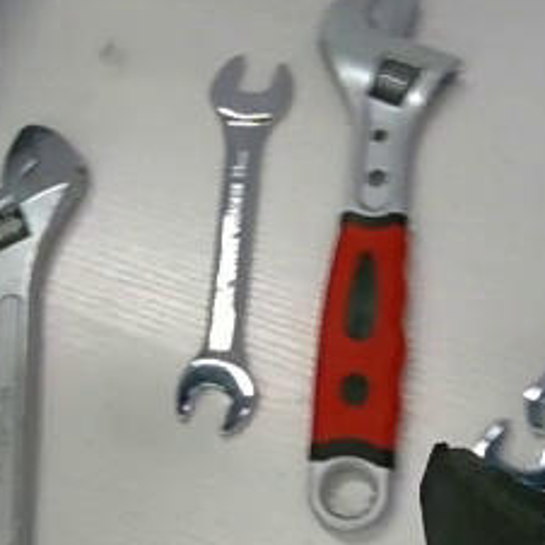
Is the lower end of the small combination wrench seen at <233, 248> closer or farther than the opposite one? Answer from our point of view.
Closer
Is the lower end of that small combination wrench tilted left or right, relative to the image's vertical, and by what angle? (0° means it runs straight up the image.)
6° left
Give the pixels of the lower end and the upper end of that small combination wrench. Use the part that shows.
<212, 433> and <255, 58>
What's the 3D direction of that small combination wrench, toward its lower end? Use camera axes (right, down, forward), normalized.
(-0.09, 0.92, -0.38)
